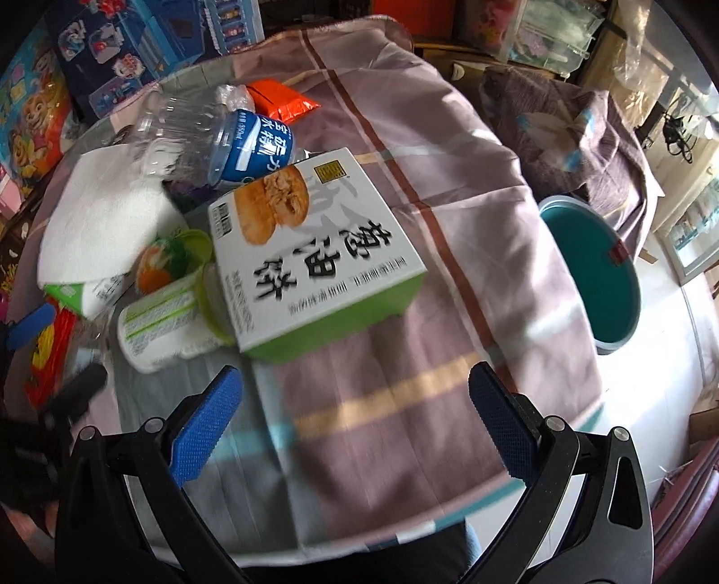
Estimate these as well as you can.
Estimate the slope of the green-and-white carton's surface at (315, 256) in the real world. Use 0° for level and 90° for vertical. 3 deg.
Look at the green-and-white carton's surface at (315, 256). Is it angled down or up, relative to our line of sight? Up.
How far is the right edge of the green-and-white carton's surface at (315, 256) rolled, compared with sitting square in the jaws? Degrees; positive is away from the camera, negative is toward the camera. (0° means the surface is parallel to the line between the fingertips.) -2
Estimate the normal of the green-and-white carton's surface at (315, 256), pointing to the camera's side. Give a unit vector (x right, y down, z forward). (-0.02, -0.33, -0.94)
